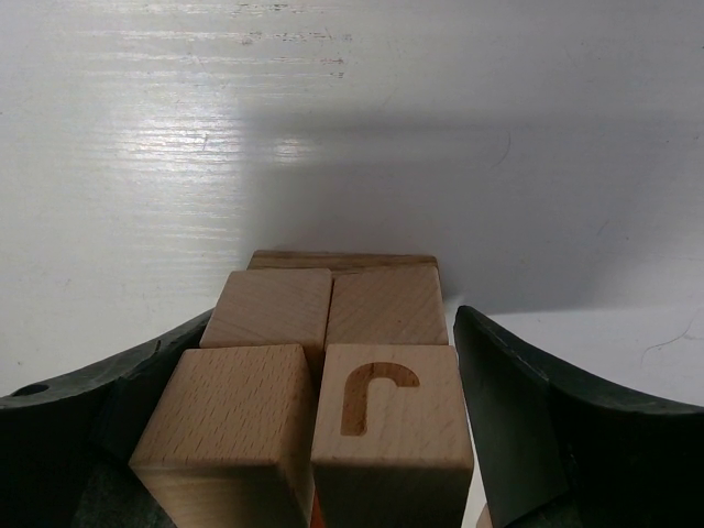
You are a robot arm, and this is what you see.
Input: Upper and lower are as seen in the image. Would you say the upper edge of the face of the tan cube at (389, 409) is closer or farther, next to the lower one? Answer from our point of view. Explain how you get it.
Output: Normal (right, down, forward): x=-0.04, y=-0.80, z=-0.60
Result: farther
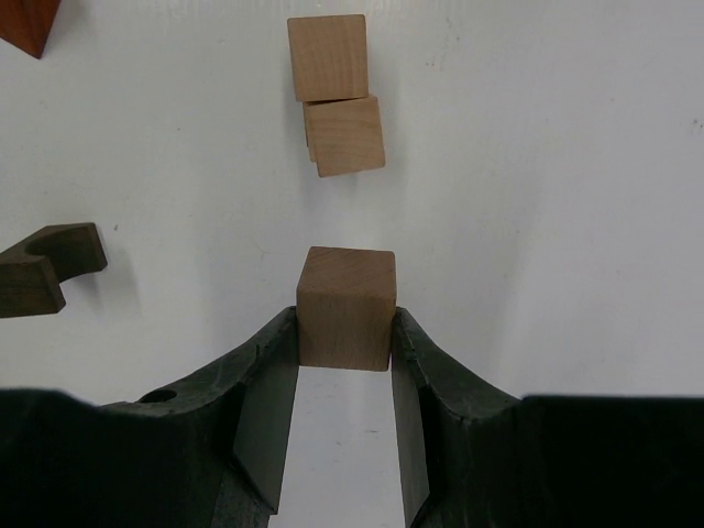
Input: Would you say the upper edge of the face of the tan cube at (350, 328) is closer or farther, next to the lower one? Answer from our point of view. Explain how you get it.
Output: Normal (right, down, forward): x=-0.01, y=0.44, z=-0.90
Result: closer
